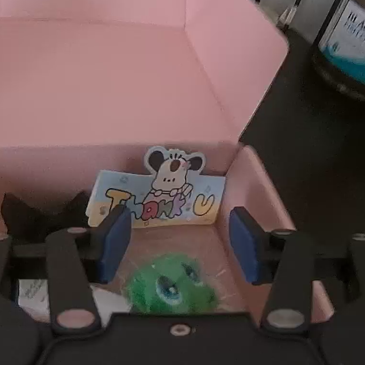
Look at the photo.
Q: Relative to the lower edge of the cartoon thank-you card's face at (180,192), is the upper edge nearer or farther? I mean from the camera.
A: nearer
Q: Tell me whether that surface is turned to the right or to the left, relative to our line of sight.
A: to the right
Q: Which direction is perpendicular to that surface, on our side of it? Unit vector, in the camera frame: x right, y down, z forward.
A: x=0.40, y=0.49, z=-0.77
